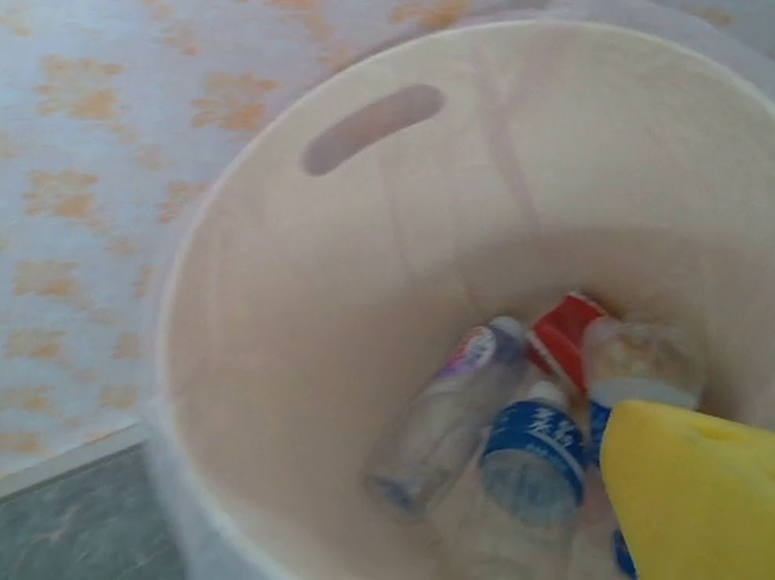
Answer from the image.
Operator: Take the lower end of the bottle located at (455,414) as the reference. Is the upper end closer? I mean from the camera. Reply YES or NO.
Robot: NO
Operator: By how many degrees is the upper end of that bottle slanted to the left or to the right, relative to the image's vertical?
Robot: 35 degrees to the right
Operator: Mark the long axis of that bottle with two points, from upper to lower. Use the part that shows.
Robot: (519,322) and (388,509)
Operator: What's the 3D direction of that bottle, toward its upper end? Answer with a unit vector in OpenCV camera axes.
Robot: [0.57, -0.64, 0.51]
